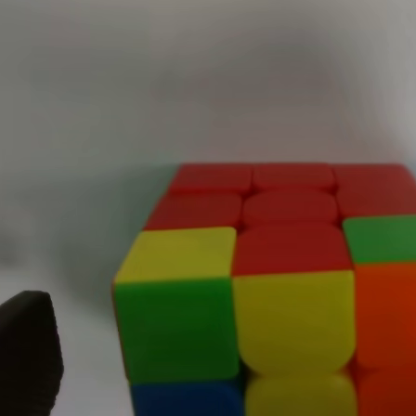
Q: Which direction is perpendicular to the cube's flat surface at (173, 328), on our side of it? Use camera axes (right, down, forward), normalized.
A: [-0.08, 0.35, -0.93]
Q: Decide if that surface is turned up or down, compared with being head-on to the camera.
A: Down
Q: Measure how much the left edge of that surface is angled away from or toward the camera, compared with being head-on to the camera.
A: Away from the camera by 8 degrees
